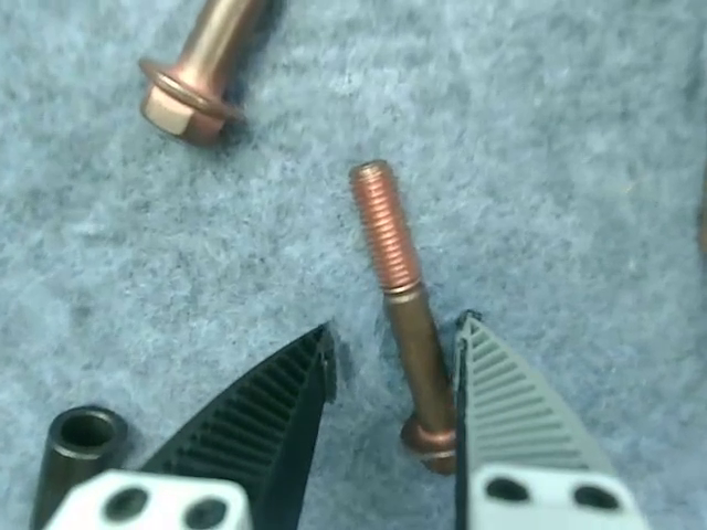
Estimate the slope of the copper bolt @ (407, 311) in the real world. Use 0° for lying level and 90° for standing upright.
3°
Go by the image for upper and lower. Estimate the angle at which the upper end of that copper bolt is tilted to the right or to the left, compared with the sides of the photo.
left by 15°
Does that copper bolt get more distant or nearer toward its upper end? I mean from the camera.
nearer
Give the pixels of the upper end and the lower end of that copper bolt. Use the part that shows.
(369, 162) and (450, 473)
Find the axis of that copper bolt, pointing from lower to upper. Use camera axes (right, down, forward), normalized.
[-0.26, -0.93, -0.26]
